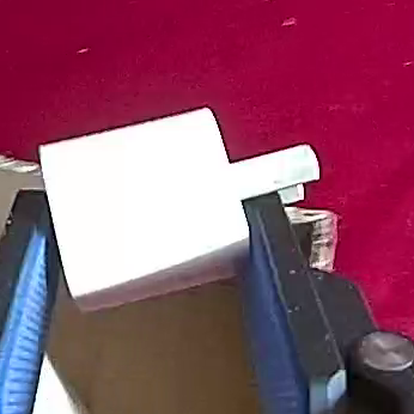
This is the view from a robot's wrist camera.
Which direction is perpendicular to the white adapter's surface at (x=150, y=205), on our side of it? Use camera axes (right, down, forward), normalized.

x=0.07, y=-0.23, z=-0.97

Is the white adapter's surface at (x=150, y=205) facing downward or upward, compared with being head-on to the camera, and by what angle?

13° upward

